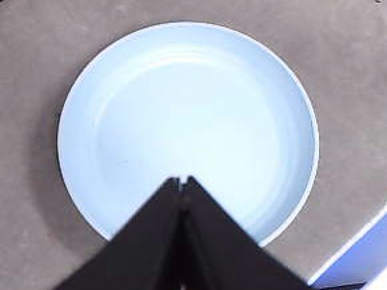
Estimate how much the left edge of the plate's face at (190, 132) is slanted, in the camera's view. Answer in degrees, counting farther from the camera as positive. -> -3
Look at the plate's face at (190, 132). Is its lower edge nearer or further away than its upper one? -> Nearer
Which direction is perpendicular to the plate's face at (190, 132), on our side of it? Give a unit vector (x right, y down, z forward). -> x=0.05, y=-0.34, z=-0.94
